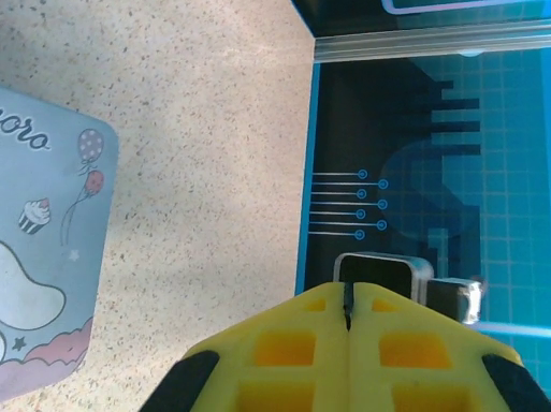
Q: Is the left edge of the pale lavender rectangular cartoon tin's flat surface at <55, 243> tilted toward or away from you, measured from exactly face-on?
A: toward
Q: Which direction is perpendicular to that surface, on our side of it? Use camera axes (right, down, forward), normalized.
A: [0.91, 0.04, -0.41]
